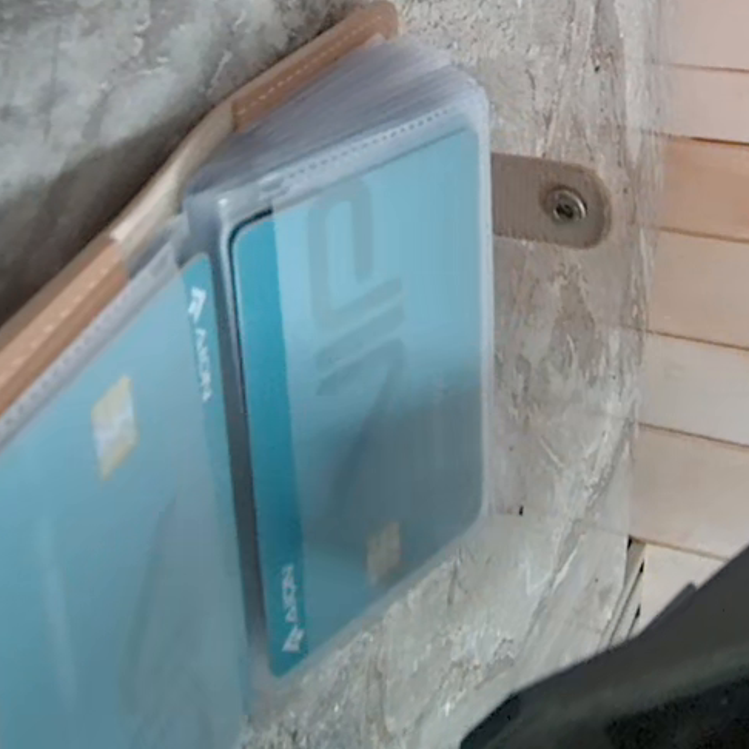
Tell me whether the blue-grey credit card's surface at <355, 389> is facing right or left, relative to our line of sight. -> right
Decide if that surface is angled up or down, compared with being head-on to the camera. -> down
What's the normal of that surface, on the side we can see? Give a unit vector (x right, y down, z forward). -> x=0.71, y=0.38, z=-0.60
